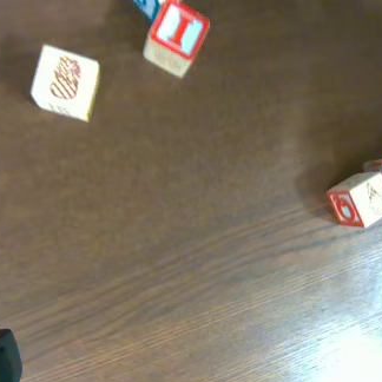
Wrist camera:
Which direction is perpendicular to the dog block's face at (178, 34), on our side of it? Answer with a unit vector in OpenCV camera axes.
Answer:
x=0.19, y=-0.02, z=-0.98
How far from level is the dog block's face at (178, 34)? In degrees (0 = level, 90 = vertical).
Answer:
2 degrees
